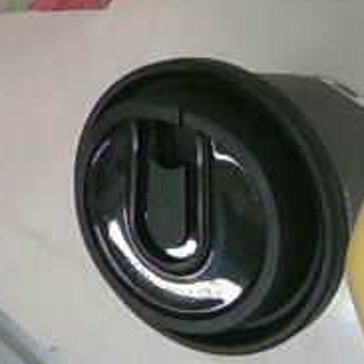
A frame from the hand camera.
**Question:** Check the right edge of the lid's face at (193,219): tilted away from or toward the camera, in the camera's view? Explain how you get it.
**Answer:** Normal (right, down, forward): [-0.51, 0.21, -0.84]
Result: Toward the camera.

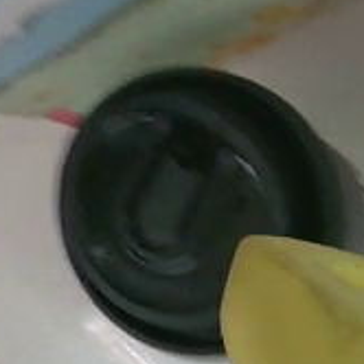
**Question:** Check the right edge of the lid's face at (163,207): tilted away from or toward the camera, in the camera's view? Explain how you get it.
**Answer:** Normal (right, down, forward): [-0.40, -0.03, -0.92]
Result: Toward the camera.

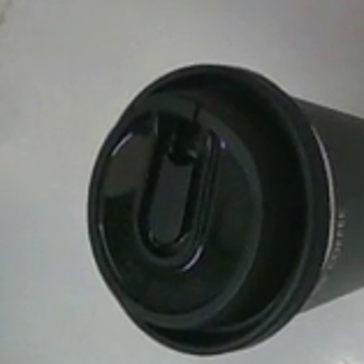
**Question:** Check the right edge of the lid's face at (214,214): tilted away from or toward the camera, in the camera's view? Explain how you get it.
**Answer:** Normal (right, down, forward): [-0.64, 0.03, -0.77]
Result: Toward the camera.

